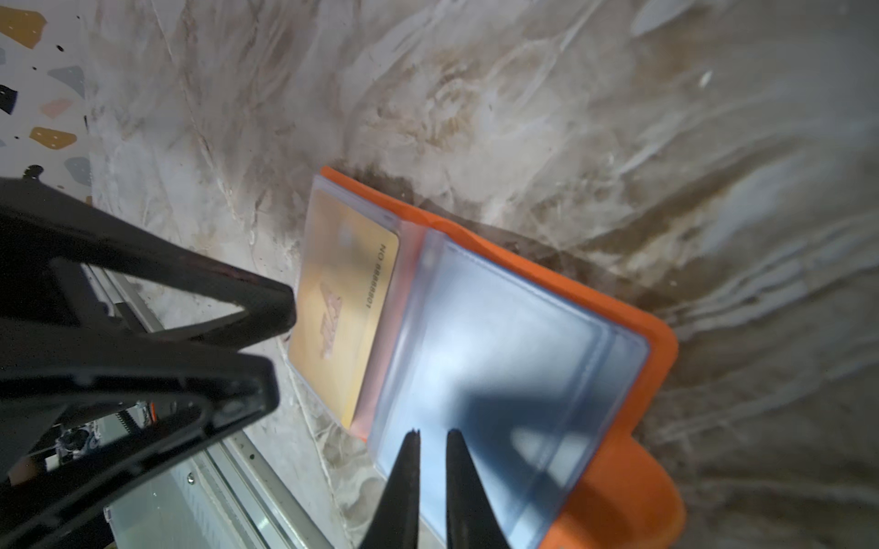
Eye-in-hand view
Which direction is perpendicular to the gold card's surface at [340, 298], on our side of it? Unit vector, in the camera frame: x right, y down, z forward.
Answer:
x=-0.58, y=0.08, z=-0.81
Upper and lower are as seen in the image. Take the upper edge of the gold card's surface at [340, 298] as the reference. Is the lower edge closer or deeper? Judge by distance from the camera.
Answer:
Deeper
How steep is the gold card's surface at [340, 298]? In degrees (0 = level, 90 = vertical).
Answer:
3 degrees
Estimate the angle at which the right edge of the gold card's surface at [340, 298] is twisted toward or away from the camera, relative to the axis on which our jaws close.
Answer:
Toward the camera by 37 degrees
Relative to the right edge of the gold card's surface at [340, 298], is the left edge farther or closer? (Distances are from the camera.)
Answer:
Farther
